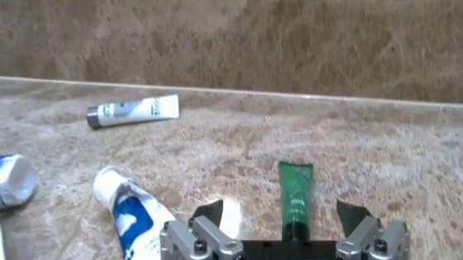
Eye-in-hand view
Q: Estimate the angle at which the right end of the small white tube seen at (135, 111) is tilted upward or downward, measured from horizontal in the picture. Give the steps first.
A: Ends: right (179, 105); left (86, 118)
Result: 8° up.
